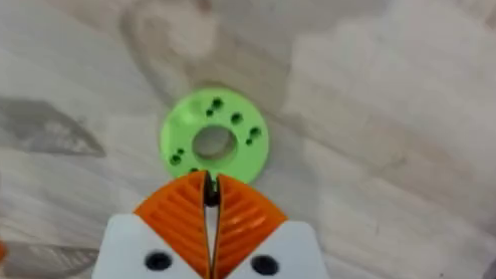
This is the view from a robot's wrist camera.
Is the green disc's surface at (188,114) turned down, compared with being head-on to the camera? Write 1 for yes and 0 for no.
1
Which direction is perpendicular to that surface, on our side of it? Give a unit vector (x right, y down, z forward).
[0.14, 0.38, -0.92]
